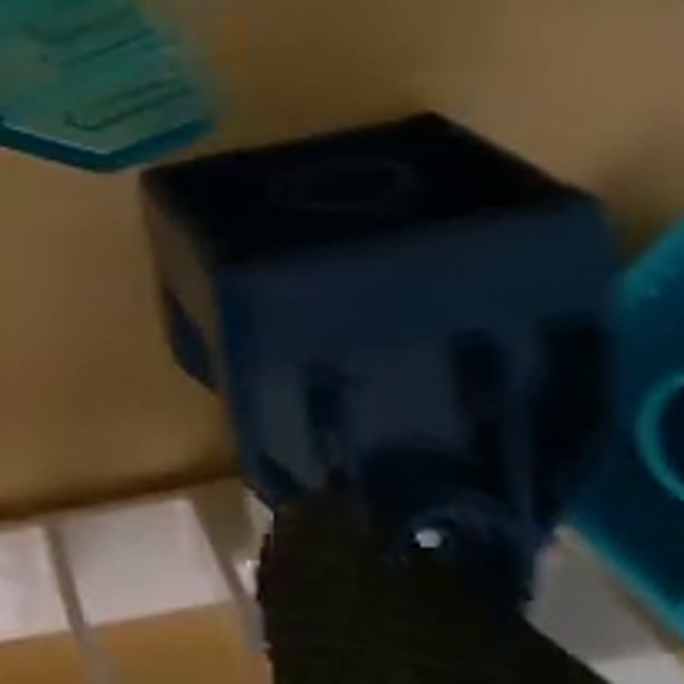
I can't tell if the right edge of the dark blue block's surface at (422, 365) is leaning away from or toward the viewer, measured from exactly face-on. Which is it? Away.
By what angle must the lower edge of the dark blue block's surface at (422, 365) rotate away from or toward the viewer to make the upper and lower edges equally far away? Turn it 25 degrees toward the viewer.
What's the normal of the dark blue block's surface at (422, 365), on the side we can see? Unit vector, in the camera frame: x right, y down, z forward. (0.28, 0.39, -0.88)
